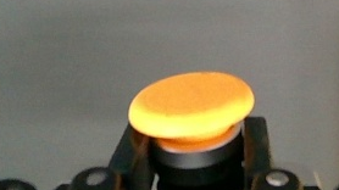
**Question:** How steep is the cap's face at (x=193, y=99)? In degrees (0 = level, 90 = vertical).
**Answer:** 89 deg

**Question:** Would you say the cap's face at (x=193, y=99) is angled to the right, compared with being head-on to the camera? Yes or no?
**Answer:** no

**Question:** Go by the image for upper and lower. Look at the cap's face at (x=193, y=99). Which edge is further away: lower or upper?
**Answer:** the upper edge

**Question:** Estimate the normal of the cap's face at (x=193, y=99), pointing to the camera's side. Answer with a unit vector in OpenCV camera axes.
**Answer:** (-0.13, -0.87, -0.47)

